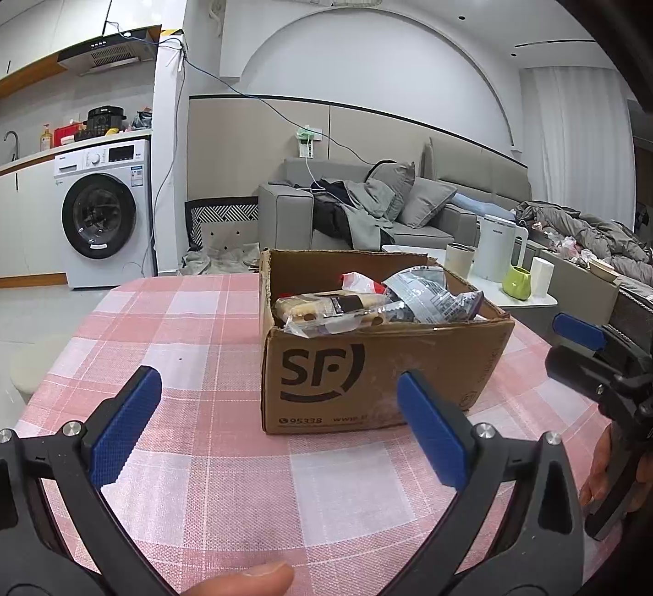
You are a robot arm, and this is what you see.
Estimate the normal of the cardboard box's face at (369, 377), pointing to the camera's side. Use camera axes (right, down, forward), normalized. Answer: (0.19, 0.44, -0.88)
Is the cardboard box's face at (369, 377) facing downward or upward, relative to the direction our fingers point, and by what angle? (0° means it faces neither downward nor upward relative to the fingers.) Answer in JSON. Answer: {"direction": "down", "degrees": 9}
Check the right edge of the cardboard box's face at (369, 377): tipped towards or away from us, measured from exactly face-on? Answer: away
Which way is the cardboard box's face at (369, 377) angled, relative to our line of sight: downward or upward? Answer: down
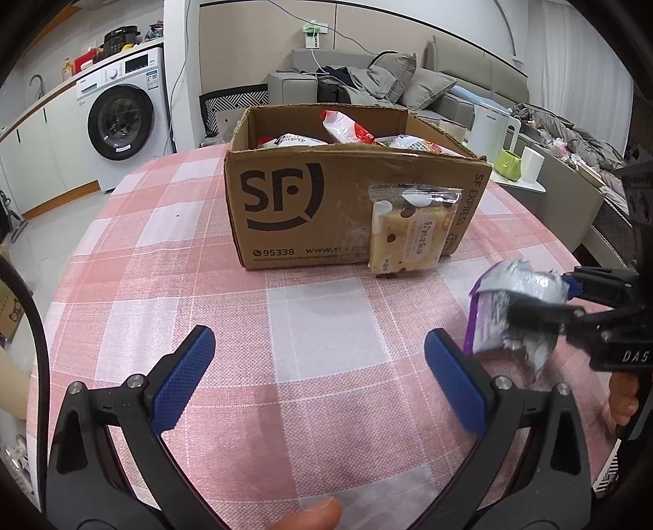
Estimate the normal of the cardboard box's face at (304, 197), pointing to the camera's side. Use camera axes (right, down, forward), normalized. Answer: (0.17, 0.72, -0.67)
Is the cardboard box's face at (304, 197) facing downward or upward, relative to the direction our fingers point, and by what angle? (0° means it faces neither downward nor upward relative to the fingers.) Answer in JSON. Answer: {"direction": "down", "degrees": 29}
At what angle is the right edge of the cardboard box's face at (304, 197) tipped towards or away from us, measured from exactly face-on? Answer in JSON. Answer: {"direction": "away", "degrees": 7}
